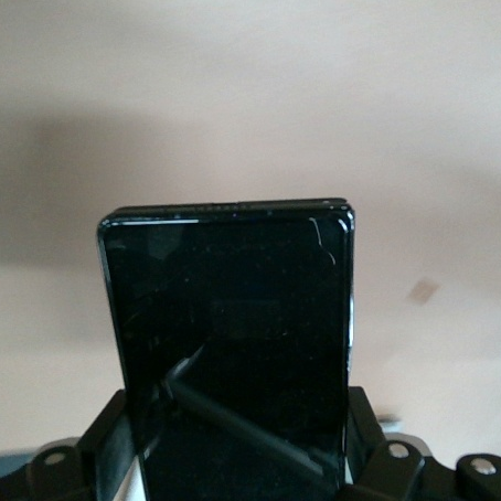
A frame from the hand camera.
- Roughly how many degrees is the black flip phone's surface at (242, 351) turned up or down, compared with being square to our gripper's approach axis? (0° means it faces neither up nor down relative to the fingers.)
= 13° down
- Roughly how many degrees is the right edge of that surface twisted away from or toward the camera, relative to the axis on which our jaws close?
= 1° away
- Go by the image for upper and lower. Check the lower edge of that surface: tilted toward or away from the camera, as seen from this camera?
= away
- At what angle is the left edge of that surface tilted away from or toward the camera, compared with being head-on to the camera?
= 3° away
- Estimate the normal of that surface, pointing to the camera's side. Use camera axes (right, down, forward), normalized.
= (-0.02, 0.33, -0.94)
